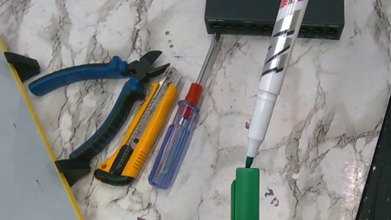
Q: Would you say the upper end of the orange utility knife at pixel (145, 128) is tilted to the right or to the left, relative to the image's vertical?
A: right
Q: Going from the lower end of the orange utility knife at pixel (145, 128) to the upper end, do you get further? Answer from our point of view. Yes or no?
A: yes
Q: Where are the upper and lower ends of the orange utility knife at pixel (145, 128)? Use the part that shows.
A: (176, 69) and (114, 187)
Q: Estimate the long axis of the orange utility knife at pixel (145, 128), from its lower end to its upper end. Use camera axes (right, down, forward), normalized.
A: [0.42, -0.82, 0.39]
